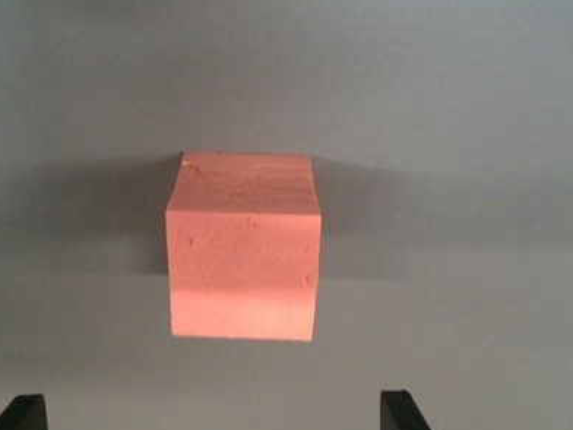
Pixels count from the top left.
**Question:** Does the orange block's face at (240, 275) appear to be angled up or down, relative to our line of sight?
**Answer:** down

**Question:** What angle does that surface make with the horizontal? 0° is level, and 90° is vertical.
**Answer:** 2°

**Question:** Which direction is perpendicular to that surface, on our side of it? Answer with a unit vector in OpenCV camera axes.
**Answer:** x=0.01, y=0.41, z=-0.91

